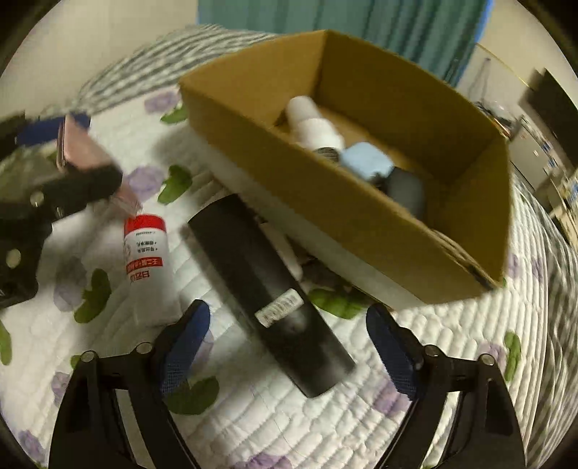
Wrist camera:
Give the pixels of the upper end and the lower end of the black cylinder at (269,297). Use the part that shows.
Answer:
(212,202) and (333,386)
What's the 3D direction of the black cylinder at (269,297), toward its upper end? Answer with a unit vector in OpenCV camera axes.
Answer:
x=-0.55, y=-0.81, z=0.19
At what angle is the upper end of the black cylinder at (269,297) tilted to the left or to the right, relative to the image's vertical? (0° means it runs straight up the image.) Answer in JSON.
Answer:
{"direction": "left", "degrees": 33}
